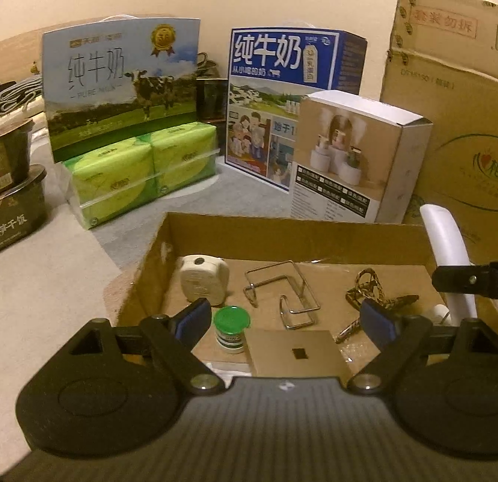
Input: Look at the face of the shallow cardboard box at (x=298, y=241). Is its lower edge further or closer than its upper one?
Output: Further
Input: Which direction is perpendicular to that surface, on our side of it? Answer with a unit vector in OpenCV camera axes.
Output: x=-0.05, y=0.61, z=-0.79
